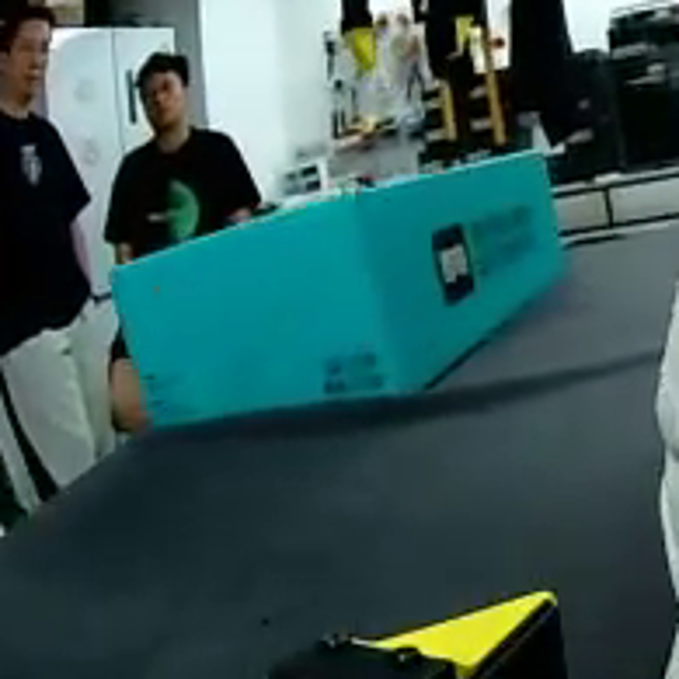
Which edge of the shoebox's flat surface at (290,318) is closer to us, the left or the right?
the right edge
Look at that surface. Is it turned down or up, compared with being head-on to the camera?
down
